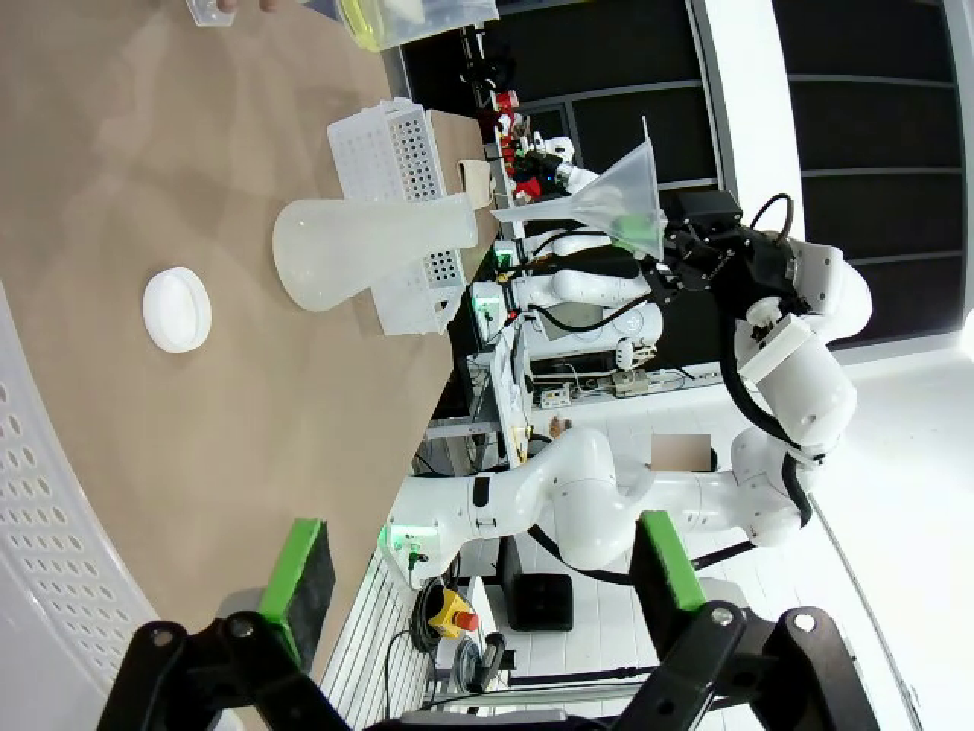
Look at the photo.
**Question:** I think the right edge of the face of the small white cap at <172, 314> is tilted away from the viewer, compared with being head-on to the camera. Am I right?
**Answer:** Yes

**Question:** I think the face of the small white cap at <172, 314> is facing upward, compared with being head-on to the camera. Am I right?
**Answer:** Yes

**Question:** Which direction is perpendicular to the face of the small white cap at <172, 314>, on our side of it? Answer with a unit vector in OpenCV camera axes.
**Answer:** (0.97, -0.09, -0.23)

